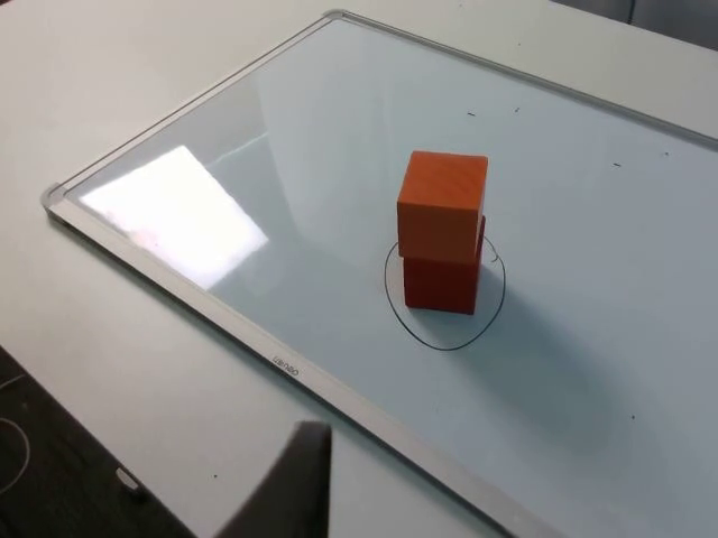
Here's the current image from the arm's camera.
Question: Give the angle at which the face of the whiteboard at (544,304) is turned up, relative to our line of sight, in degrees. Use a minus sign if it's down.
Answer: 40

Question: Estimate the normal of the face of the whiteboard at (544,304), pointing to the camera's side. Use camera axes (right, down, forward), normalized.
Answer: x=-0.06, y=-0.68, z=-0.73

